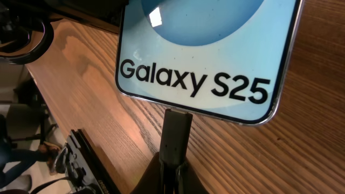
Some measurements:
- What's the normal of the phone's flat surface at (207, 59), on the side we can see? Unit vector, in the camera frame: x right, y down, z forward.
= x=-0.42, y=0.07, z=-0.90
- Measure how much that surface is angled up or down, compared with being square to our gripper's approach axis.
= Up by 20°.
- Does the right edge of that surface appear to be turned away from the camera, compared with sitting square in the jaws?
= No.
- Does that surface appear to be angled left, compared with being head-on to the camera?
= Yes.
